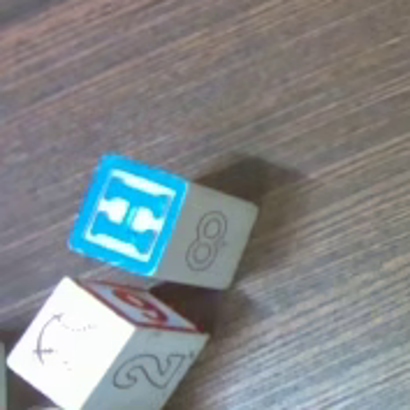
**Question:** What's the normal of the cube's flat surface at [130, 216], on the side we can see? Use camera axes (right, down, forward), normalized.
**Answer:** [-0.61, -0.22, -0.76]

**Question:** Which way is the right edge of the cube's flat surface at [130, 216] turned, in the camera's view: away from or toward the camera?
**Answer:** Toward the camera.

